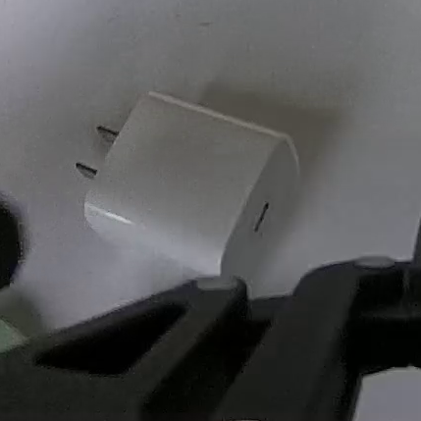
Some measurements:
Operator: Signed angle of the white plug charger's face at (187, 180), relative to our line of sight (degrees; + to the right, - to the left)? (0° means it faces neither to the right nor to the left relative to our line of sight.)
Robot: -20
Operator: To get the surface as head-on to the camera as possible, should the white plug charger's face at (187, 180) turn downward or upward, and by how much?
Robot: Turn it 27 deg down
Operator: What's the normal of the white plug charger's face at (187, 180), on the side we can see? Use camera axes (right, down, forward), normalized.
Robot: [-0.29, -0.40, -0.87]
